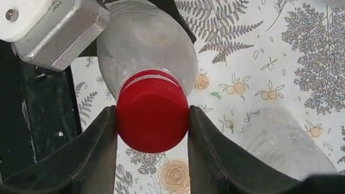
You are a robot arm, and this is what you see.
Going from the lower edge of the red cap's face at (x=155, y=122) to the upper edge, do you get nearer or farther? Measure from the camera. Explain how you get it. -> Normal (right, down, forward): x=0.09, y=0.42, z=-0.91
Result: Nearer.
